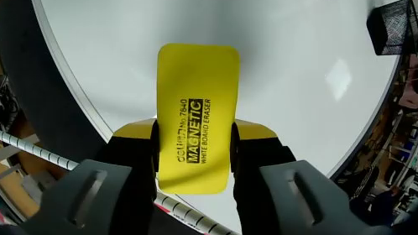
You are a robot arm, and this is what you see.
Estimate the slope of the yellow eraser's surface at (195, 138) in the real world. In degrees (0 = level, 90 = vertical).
2 deg
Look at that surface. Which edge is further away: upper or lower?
The lower edge
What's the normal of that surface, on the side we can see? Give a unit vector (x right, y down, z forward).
[0.10, 0.34, -0.93]
